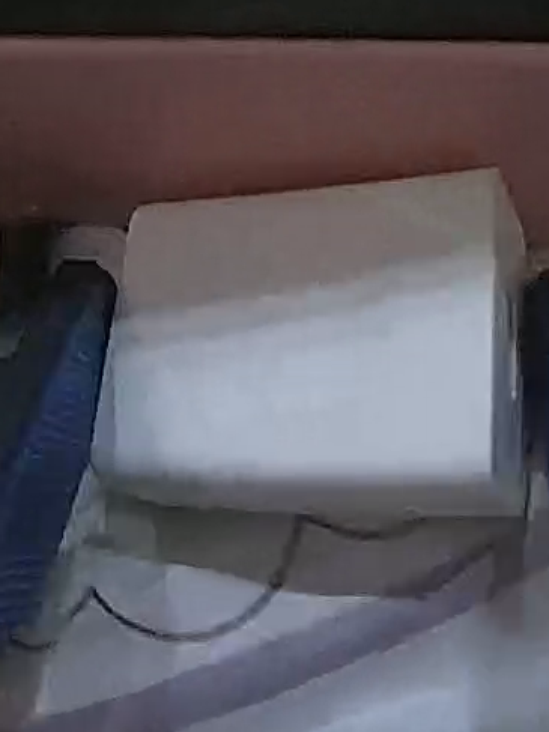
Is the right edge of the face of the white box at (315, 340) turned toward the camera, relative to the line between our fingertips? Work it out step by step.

Normal (right, down, forward): x=-0.27, y=-0.28, z=-0.92
Line between the fingertips: x=1.00, y=0.01, z=-0.04
Result: yes

